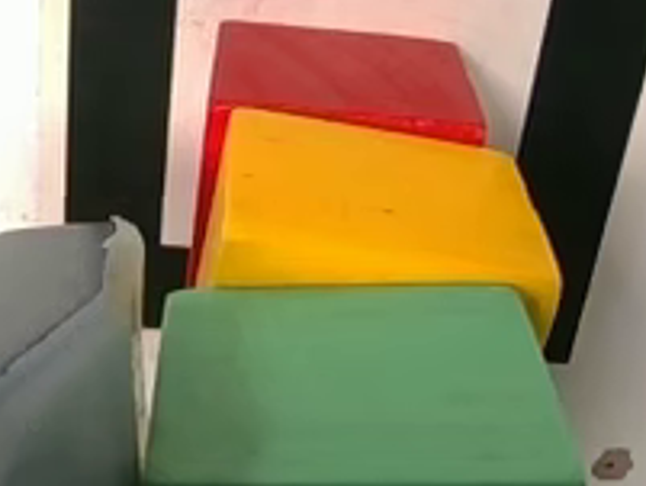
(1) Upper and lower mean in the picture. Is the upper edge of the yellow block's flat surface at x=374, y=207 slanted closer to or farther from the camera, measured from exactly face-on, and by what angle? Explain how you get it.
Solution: Normal (right, down, forward): x=0.17, y=-0.88, z=-0.44
Result: 66° farther
